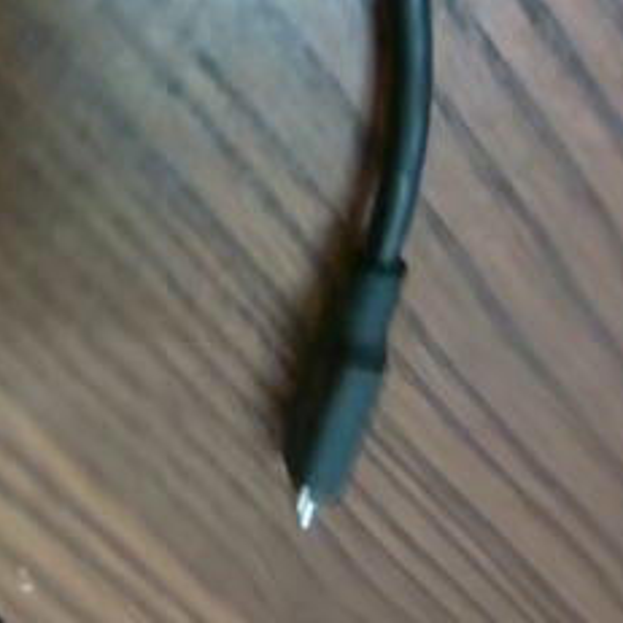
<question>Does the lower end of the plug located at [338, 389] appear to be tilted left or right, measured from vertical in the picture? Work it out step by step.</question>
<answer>Ends: lower [299, 525]; upper [376, 256]
Result: Left.</answer>
